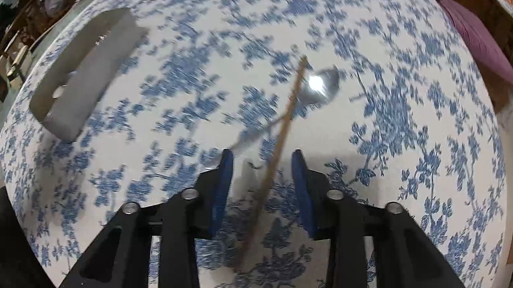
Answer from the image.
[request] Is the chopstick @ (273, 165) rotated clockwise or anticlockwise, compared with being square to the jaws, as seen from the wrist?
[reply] clockwise
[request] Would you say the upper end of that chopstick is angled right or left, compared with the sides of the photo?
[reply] right
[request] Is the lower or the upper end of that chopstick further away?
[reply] upper
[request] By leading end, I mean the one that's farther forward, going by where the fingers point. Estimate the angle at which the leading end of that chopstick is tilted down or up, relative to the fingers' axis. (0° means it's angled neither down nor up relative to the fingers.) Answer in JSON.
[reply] {"direction": "up", "degrees": 43}
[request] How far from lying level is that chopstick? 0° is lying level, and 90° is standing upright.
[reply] 0°
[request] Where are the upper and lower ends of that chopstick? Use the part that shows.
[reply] (305, 55) and (235, 270)
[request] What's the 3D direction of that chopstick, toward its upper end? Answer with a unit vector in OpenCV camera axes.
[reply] (0.32, -0.88, 0.34)
